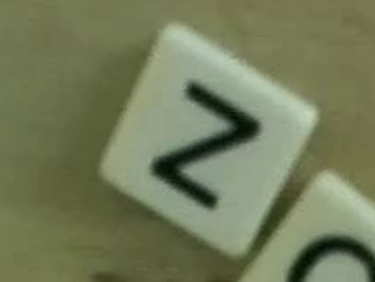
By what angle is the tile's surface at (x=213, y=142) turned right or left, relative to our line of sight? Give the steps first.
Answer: Normal (right, down, forward): [-0.23, 0.14, -0.96]
Result: 13° left
